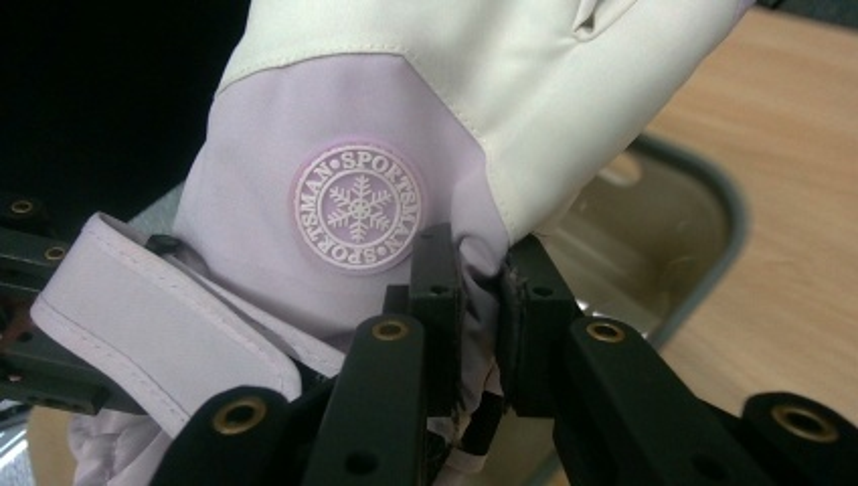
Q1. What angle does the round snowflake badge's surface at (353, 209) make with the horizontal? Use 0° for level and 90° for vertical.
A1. 41°

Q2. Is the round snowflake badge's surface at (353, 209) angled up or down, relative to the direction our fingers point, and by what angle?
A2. 7° up

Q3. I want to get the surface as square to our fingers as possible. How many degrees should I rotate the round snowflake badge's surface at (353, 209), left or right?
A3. turn it 4° right

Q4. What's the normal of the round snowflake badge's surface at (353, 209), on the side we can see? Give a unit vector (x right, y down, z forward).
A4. (-0.07, 0.18, -0.98)

